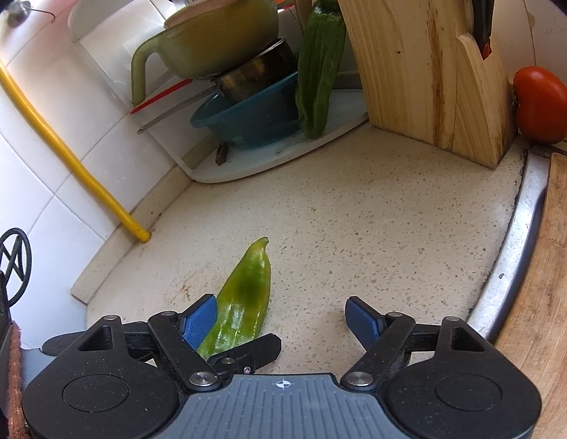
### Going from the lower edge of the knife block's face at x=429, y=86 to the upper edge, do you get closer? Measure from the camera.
Yes.

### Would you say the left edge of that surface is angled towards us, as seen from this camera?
No.

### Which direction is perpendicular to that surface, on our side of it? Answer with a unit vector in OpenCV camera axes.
x=-0.76, y=0.64, z=-0.11

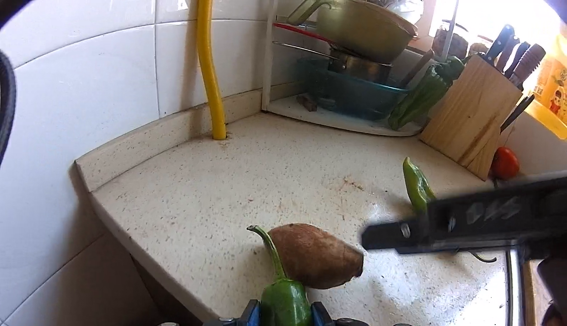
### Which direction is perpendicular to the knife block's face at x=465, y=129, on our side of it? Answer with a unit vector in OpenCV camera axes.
x=-0.68, y=0.29, z=-0.67

